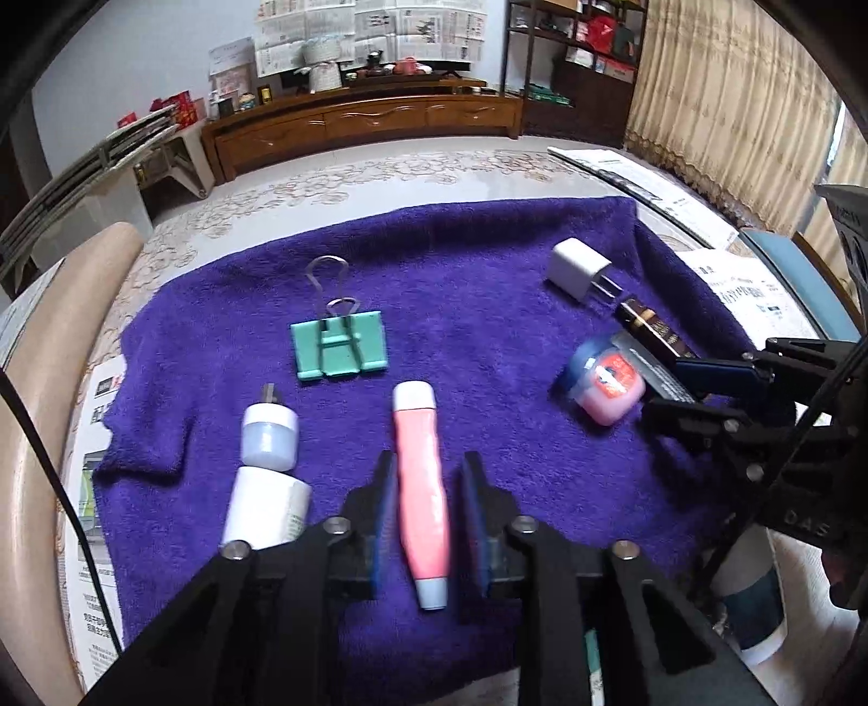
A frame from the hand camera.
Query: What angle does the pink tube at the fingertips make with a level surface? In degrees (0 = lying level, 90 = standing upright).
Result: 3 degrees
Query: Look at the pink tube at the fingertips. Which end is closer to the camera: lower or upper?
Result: The lower end
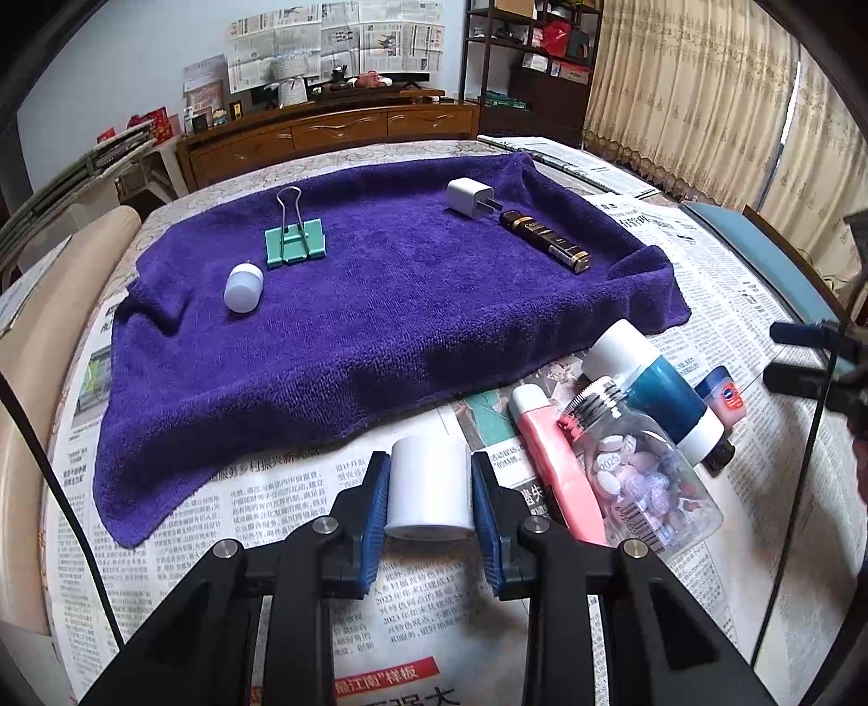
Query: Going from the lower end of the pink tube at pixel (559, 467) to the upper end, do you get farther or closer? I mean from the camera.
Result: Farther
